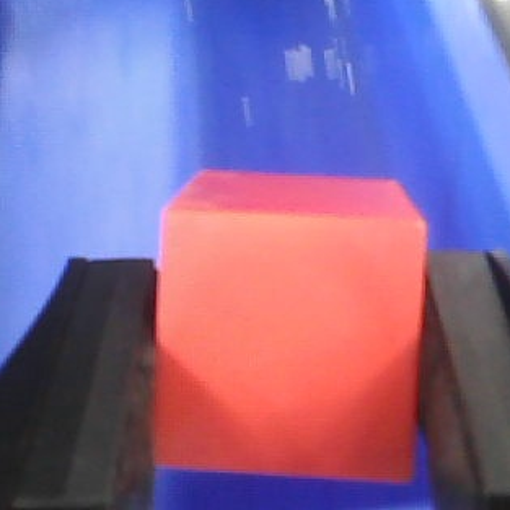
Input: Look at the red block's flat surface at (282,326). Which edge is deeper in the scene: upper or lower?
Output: the lower edge
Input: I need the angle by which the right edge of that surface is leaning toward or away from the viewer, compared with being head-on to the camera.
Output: 2 degrees toward the viewer
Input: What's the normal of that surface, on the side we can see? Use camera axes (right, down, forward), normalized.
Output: [-0.07, 0.29, -0.95]
